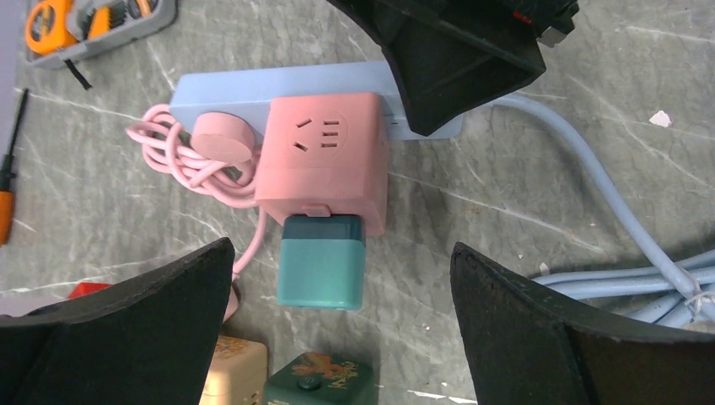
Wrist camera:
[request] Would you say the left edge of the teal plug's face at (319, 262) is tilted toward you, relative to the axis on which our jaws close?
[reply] No
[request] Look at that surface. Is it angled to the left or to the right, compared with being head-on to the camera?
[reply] To the left
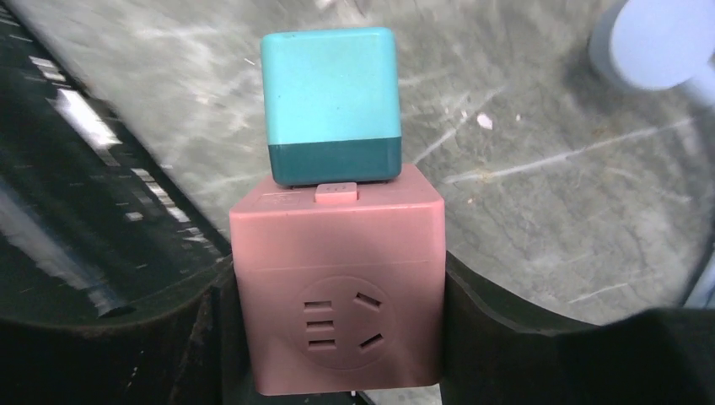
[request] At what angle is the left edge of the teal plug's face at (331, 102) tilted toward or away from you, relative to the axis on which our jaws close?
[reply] Toward me by 2°
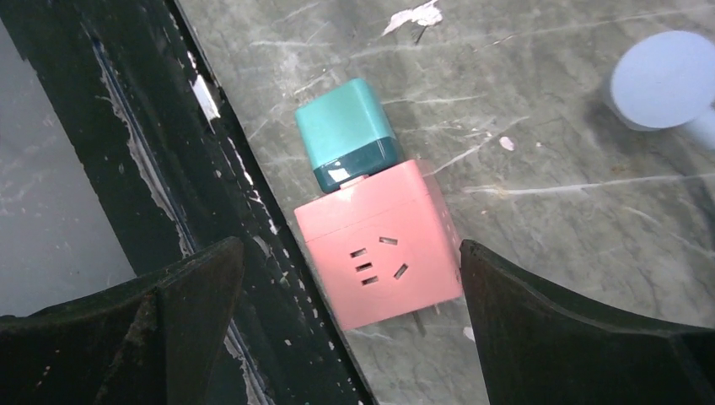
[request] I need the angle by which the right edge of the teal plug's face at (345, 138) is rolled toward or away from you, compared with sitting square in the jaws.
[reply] Toward me by 16°
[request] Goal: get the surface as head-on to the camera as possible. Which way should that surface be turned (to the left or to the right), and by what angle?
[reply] Turn it to the right by 20°
